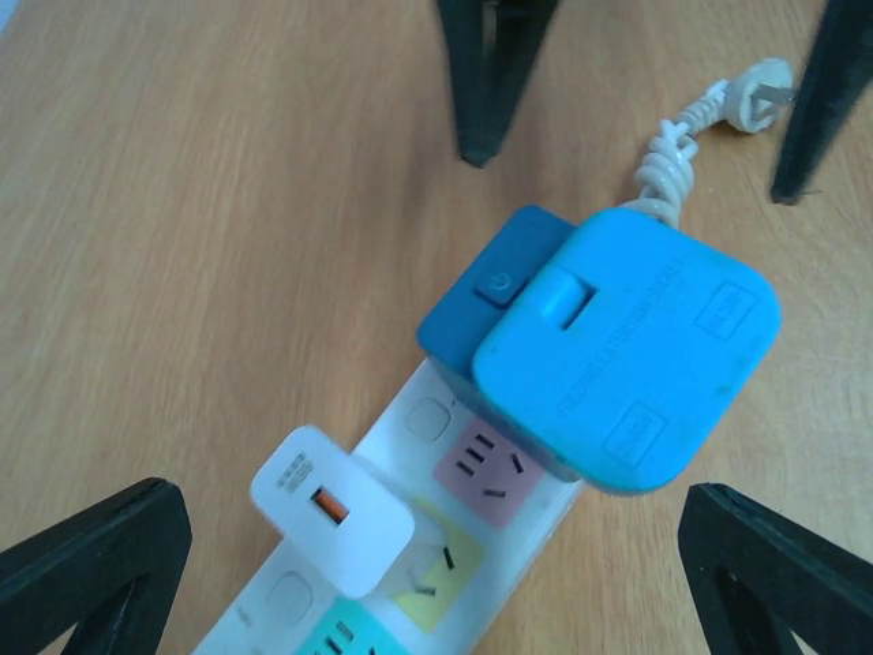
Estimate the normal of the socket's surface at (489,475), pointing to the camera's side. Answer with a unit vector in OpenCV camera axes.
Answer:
[-0.22, -0.40, -0.89]
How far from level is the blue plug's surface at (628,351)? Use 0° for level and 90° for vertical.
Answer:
1°
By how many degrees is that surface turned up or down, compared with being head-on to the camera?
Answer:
21° up
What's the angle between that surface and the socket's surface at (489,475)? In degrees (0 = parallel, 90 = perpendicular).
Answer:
0°
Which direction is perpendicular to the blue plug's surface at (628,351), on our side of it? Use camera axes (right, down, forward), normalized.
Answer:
[-0.23, -0.40, -0.89]
